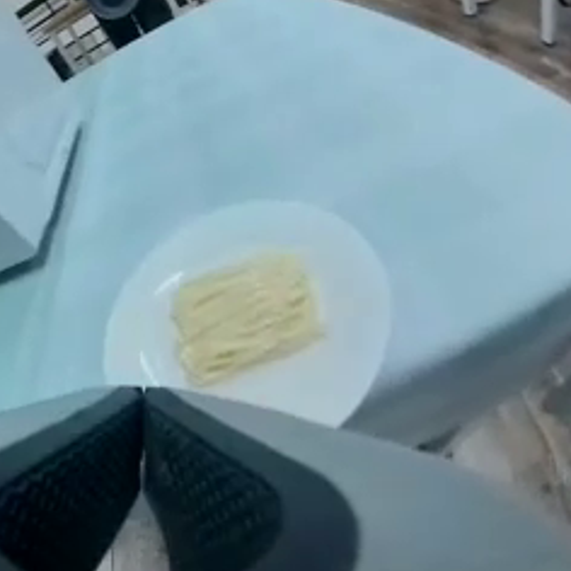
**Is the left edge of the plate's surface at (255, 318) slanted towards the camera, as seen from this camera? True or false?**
false

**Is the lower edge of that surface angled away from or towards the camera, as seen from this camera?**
towards

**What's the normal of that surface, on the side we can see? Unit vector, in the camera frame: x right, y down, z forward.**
x=-0.21, y=-0.50, z=-0.84

